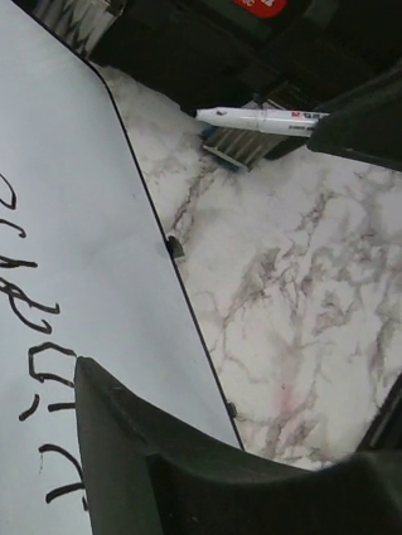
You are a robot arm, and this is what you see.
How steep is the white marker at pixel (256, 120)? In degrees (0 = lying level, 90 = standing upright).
32°
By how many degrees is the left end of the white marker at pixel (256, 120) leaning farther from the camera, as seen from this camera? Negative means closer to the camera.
-7
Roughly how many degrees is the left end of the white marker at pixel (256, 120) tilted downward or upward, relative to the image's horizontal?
up by 6°
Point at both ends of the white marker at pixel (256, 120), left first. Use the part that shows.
(196, 114) and (322, 126)
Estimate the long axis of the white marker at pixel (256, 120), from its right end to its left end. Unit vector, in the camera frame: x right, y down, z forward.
(-0.98, -0.19, -0.09)
